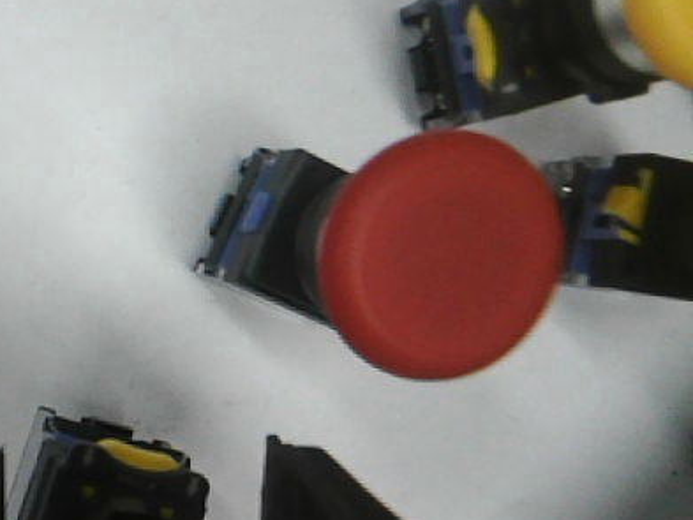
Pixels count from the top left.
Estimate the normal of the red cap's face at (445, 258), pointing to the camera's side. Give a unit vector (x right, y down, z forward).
(0.38, 0.09, -0.92)

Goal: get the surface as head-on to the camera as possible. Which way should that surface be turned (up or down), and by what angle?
Turn it up by 6 degrees.

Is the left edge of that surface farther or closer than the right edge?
Closer.

